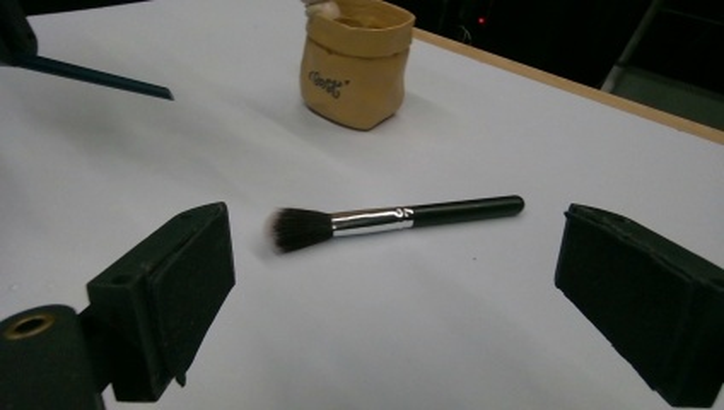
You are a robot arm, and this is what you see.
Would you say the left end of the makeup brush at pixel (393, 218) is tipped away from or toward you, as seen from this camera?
toward
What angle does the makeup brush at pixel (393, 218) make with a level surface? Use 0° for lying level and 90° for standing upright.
1 deg
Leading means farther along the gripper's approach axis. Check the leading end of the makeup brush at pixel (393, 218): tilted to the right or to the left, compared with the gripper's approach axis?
right
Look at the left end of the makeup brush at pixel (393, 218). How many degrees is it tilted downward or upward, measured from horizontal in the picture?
6 deg down
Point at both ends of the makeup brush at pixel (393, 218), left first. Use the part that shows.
(270, 232) and (523, 204)
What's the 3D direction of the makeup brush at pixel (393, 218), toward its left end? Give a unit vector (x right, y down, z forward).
[-0.96, 0.09, -0.25]
